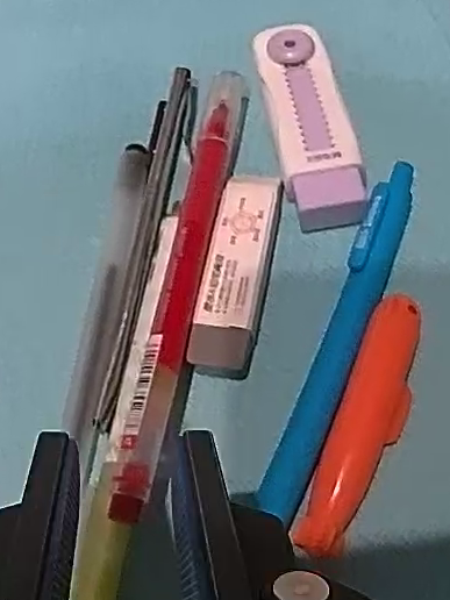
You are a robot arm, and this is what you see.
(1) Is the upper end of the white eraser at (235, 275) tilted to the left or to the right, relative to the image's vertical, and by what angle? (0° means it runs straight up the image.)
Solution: Right by 13 degrees
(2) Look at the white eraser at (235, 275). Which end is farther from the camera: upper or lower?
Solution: Upper
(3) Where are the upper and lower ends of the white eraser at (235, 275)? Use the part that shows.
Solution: (257, 175) and (212, 375)
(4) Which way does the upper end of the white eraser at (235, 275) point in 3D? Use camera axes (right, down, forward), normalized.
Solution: (0.20, -0.87, 0.46)
